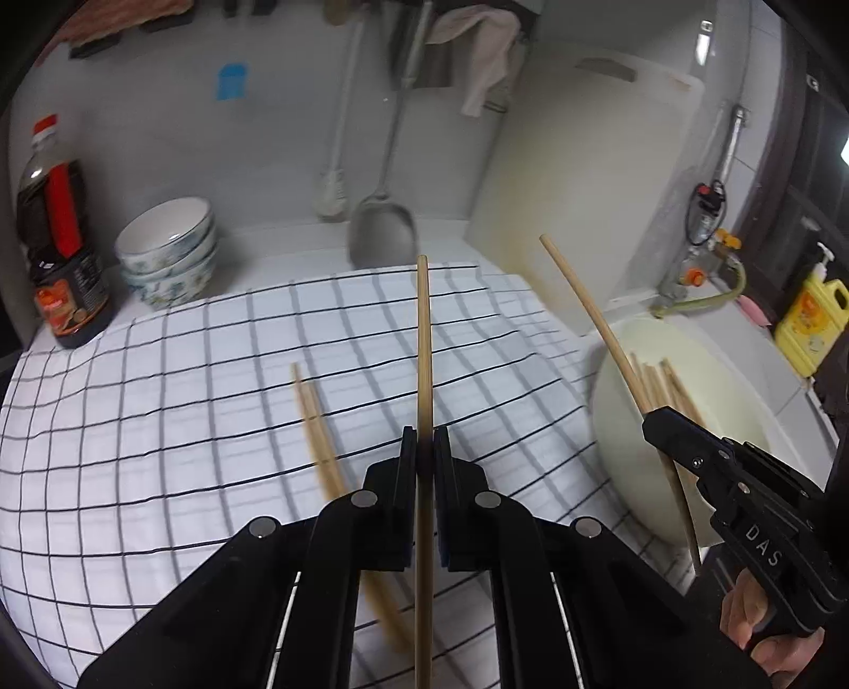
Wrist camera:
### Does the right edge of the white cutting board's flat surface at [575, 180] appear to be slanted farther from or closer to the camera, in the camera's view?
Closer to the camera

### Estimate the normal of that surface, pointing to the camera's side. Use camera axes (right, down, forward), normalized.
x=-0.81, y=0.20, z=-0.55

